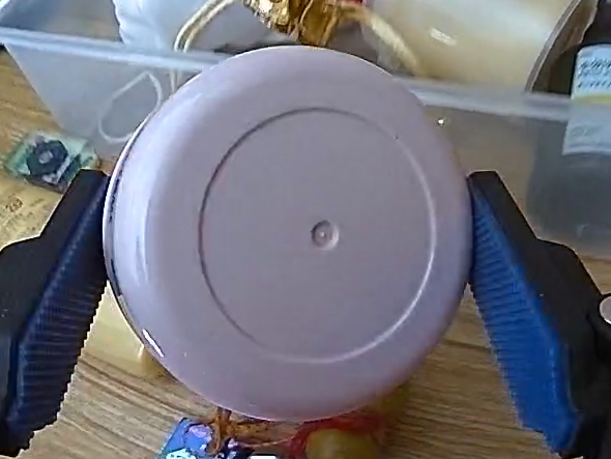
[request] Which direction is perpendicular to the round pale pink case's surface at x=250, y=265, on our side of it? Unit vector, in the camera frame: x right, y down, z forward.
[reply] (0.32, 0.01, -0.95)
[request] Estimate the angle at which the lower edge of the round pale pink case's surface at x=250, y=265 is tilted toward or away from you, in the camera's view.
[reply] away from me by 4 degrees
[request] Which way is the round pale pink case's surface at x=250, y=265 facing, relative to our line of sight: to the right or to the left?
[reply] to the right
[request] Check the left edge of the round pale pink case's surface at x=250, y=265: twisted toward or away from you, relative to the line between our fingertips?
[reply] toward me
